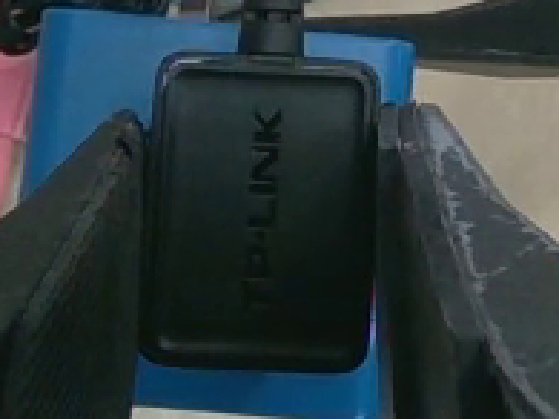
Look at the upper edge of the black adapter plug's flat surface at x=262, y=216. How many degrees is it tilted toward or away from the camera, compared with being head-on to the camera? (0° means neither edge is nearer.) 0°
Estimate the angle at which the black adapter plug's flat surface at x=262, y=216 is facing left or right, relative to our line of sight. 1° left
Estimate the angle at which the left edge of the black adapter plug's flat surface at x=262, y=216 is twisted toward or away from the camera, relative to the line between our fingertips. 2° toward
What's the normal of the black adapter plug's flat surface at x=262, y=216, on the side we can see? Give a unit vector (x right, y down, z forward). x=-0.01, y=0.00, z=-1.00
